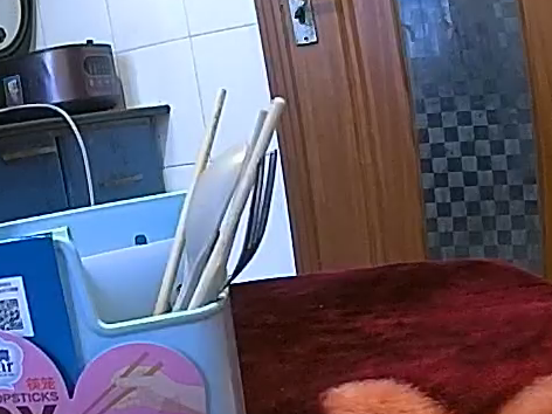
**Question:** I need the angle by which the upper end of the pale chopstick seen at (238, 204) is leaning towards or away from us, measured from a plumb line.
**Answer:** 4 degrees away

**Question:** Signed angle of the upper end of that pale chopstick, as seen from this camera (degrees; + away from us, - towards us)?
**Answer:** -2

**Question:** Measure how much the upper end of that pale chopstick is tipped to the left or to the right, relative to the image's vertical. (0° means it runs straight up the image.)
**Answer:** 20 degrees right

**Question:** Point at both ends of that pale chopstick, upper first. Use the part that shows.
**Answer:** (276, 96) and (199, 312)

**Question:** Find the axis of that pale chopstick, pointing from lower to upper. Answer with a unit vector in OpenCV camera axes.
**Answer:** (0.34, -0.94, -0.03)

